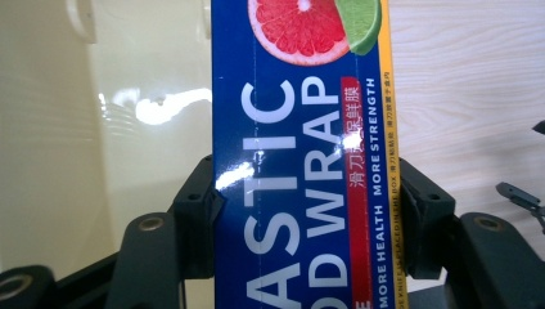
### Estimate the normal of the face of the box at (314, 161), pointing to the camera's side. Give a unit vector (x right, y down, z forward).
[0.00, -0.09, -1.00]

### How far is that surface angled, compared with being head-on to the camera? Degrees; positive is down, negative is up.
-4

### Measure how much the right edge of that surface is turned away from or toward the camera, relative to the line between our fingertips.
0°

